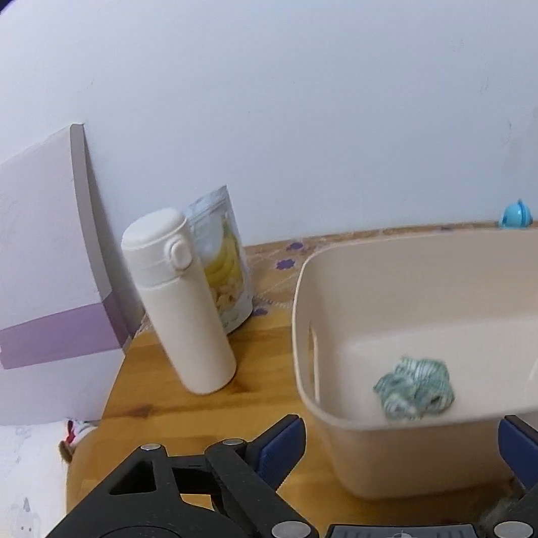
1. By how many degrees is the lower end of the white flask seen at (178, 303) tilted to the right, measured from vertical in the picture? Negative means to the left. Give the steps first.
Ends: lower (217, 389); upper (147, 214)
Result: 22
